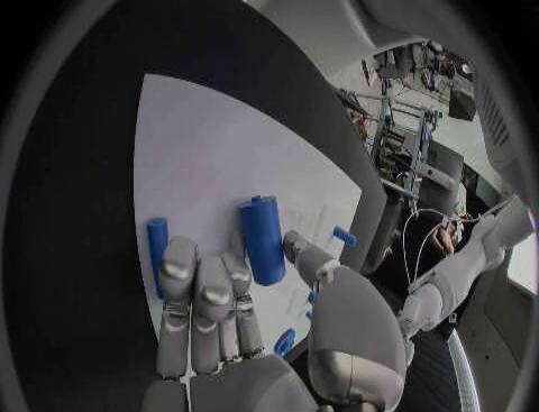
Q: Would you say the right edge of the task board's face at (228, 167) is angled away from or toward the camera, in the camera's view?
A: Away
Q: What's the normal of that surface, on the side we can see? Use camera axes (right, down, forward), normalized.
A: x=0.62, y=0.25, z=-0.74
